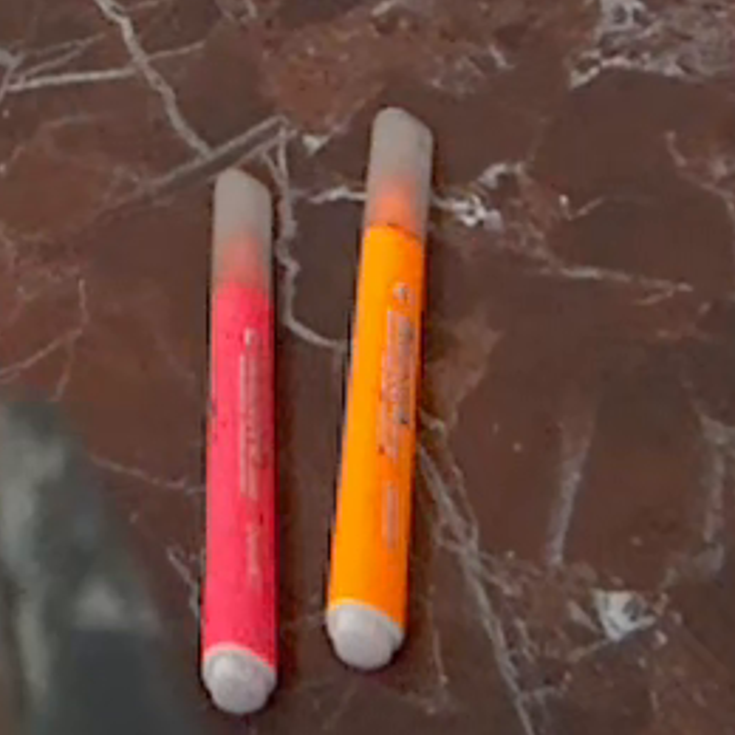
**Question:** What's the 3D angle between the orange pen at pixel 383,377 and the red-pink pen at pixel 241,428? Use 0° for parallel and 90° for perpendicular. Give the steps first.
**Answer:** Ends: lower 360,668; upper 404,111
Axis, upper to lower (right, down, forward): x=-0.12, y=0.77, z=-0.62
Other ends: upper 242,171; lower 239,713
Other axis, lower to upper: x=-0.01, y=-0.74, z=0.68
Result: 8 degrees

